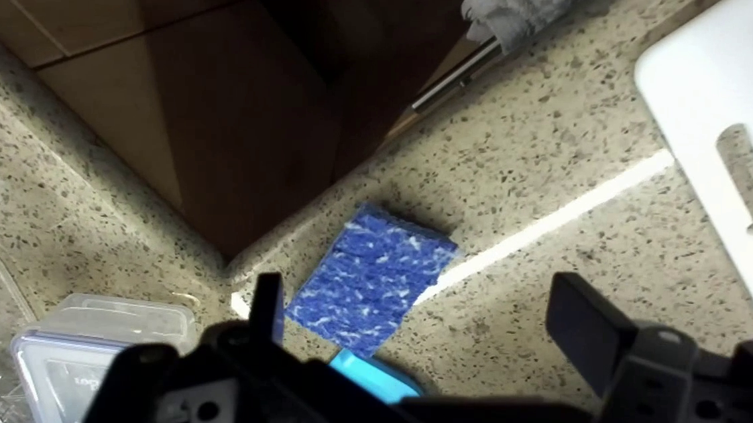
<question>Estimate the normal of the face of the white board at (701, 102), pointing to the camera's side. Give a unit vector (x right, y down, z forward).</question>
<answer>x=-0.03, y=0.44, z=-0.90</answer>
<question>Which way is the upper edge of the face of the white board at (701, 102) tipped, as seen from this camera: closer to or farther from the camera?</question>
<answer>closer to the camera</answer>
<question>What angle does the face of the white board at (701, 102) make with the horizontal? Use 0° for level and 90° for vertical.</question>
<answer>1°</answer>
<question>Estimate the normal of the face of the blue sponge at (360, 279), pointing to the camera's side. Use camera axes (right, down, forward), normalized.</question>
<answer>x=-0.01, y=0.53, z=-0.85</answer>
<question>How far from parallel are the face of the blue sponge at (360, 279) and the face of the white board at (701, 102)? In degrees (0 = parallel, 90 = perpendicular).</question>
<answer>6°</answer>
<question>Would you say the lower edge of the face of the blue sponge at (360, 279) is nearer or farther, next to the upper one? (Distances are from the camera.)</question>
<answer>farther</answer>
